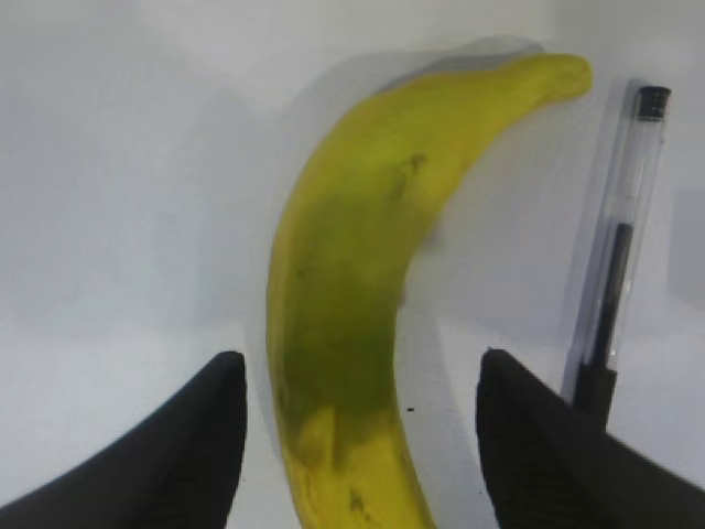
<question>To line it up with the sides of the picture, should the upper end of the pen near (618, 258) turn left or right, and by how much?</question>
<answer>turn it left by 10°</answer>
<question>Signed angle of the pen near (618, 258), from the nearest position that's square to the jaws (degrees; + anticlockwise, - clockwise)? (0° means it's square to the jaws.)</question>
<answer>-9</answer>
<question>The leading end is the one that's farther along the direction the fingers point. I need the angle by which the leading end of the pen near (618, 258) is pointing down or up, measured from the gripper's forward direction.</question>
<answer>up by 72°</answer>
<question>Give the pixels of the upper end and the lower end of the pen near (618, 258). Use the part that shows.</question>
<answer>(650, 86) and (588, 423)</answer>
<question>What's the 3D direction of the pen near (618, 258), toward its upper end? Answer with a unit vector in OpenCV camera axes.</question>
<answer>x=0.15, y=-0.98, z=-0.08</answer>
